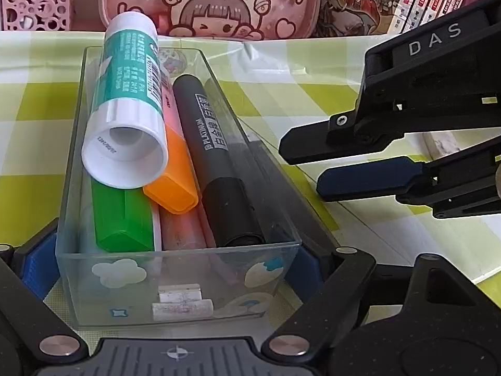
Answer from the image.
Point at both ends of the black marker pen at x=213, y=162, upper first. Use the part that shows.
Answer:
x=182, y=75 and x=242, y=250
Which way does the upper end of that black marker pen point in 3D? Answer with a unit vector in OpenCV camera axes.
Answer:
(-0.27, -0.63, 0.73)
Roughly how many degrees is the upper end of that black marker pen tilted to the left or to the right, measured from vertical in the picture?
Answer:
Left by 19°
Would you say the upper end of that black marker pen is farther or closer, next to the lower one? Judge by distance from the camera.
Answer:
Farther
